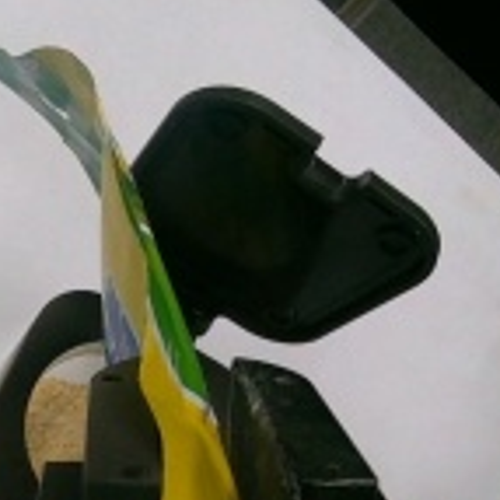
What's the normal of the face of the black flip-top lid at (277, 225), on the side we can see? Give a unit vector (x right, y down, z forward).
x=-0.27, y=0.73, z=-0.63
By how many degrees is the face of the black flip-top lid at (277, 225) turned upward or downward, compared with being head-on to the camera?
47 deg down
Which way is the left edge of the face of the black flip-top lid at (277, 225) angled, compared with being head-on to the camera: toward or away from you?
away
